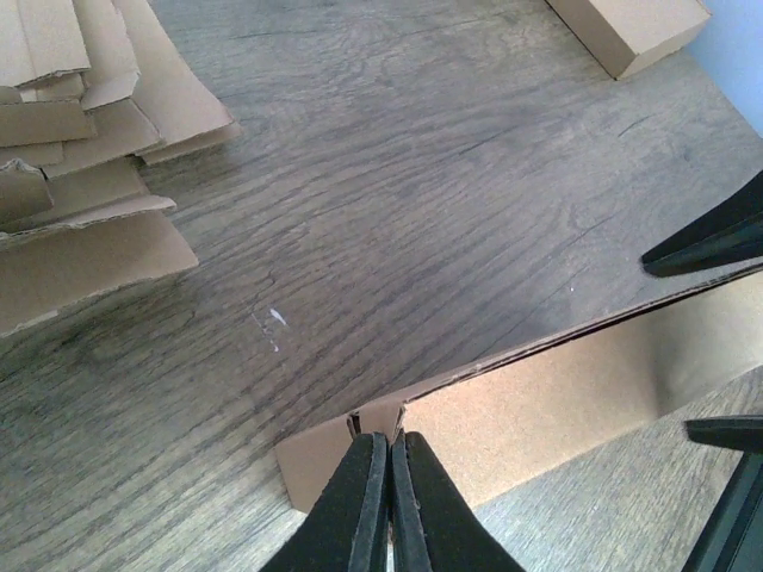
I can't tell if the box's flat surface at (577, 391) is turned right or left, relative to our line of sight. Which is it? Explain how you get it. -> Normal (right, down, forward): (0.35, -0.26, -0.90)
Result: Right
